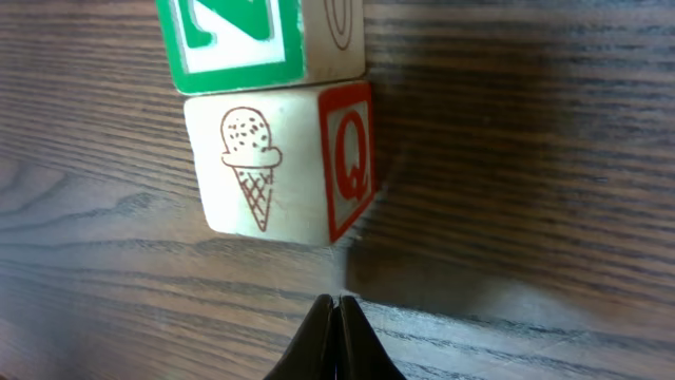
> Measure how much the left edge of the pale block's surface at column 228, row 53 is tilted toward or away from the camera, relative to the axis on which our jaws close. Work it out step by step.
Normal (right, down, forward): (-0.36, 0.33, -0.87)
Line between the fingertips: (1.00, 0.01, 0.00)
Result: Away from the camera by 21 deg.
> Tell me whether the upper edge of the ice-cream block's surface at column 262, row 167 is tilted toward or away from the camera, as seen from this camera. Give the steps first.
Normal (right, down, forward): (-0.33, 0.34, -0.88)
Result: Toward the camera.
